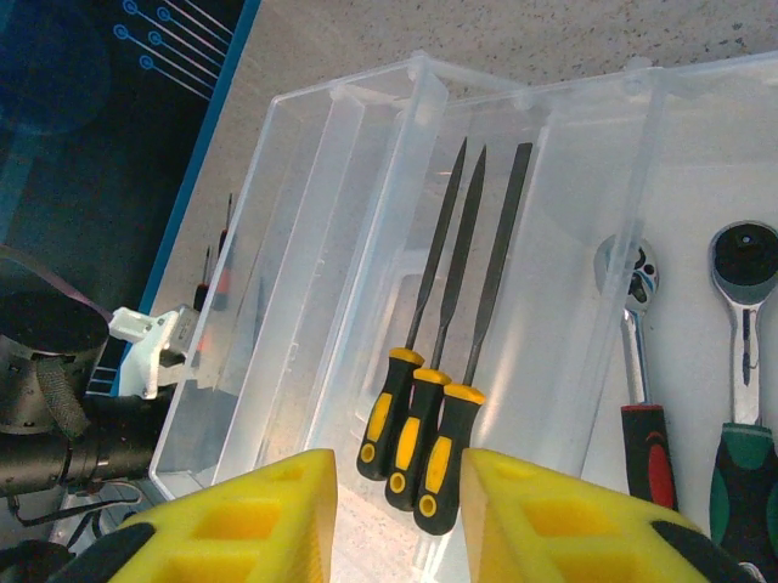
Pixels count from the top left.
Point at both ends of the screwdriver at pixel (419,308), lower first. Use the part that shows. (370,479) and (467,139)
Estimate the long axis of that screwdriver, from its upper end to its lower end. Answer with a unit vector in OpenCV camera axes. x=-0.28, y=0.93, z=-0.23
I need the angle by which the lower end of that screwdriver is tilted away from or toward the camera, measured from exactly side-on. 14 deg toward.
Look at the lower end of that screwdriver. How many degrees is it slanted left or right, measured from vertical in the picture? 16 deg left.
